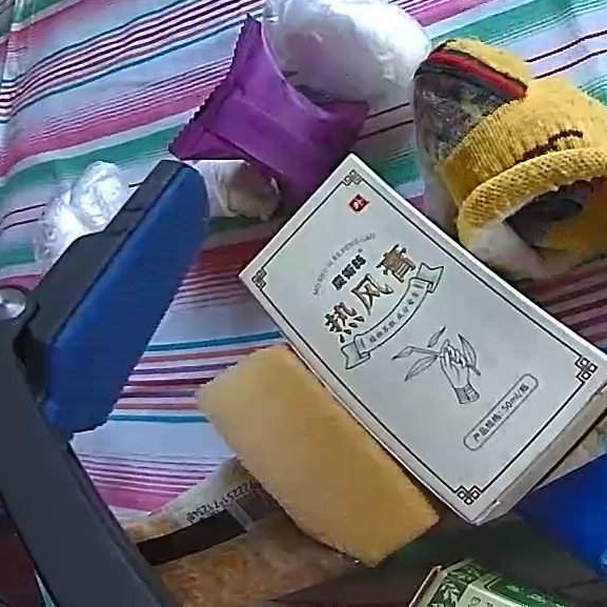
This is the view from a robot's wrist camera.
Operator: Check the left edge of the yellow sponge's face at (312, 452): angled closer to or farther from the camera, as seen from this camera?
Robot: Farther from the camera.
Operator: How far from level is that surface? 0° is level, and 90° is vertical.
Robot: 3 degrees.
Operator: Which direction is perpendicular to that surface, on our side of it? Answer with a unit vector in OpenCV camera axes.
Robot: (-0.49, -0.20, -0.85)
